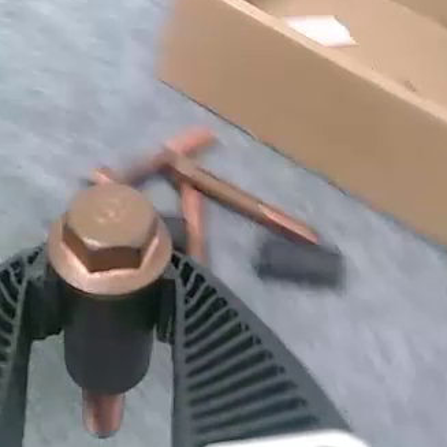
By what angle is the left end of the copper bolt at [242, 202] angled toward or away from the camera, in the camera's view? Toward the camera by 8 degrees
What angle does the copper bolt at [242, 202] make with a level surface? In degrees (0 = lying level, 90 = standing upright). 6 degrees
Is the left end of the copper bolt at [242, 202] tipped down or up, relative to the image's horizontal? Up
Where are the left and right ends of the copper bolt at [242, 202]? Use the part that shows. [170, 164] and [319, 242]
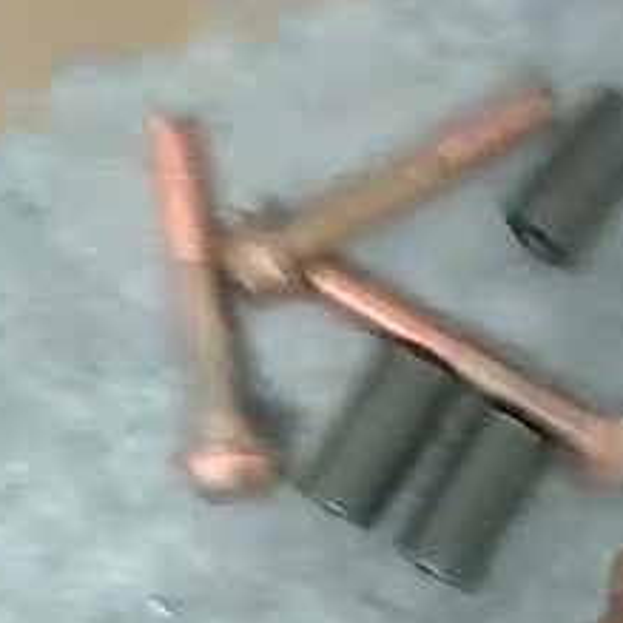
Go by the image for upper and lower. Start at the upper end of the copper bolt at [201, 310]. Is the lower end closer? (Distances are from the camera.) Yep
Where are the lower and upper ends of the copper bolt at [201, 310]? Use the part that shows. [233, 496] and [167, 112]
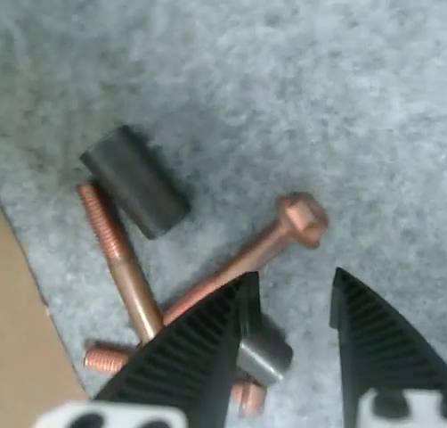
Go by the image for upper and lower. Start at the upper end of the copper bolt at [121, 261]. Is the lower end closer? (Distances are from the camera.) Nope
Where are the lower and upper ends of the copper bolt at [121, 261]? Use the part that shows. [154, 337] and [86, 182]
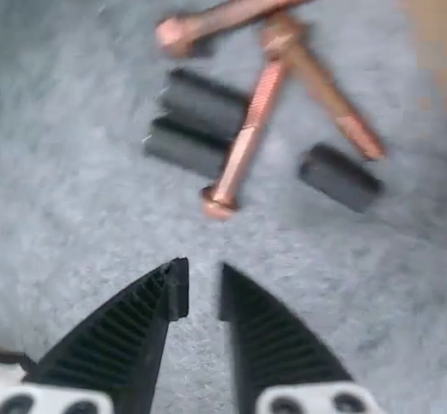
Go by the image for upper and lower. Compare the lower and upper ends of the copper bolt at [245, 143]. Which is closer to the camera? The upper end
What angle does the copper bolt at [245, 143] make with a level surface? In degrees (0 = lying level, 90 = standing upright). 5 degrees
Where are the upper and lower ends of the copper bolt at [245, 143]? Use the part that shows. [280, 60] and [214, 218]
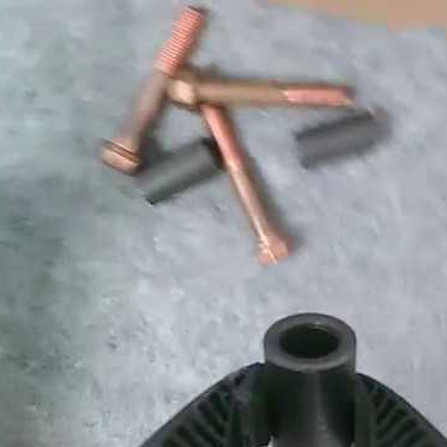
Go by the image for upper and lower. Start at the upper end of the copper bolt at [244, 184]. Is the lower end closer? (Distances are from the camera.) Yep
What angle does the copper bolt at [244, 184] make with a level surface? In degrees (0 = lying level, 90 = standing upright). 5 degrees
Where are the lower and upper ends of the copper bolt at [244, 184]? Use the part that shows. [275, 261] and [209, 101]
